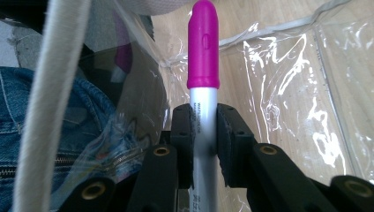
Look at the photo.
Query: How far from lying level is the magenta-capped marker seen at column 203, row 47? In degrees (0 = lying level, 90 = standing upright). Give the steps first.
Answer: Ends: upper column 203, row 0; lower column 203, row 88
Axis, lower to upper (right, down, forward): x=0.00, y=-1.00, z=0.05
Up: x=-0.13, y=-0.06, z=-0.99
Result: 0°
